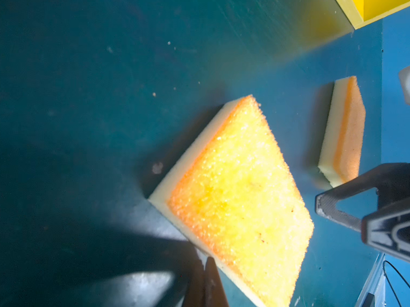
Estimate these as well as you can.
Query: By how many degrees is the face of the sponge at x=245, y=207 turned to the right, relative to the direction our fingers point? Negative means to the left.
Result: 37
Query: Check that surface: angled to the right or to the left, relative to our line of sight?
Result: right
